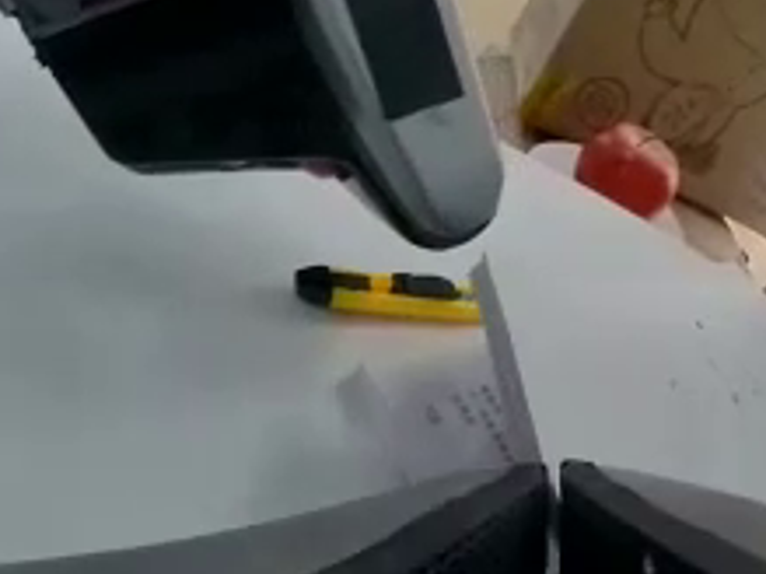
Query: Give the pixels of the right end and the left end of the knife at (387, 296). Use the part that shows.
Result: (479, 304) and (293, 287)
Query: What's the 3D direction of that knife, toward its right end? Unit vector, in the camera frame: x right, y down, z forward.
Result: [0.94, 0.10, 0.33]
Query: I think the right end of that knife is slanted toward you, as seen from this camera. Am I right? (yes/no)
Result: no
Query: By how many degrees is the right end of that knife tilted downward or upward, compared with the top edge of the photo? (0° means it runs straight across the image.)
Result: 5° down
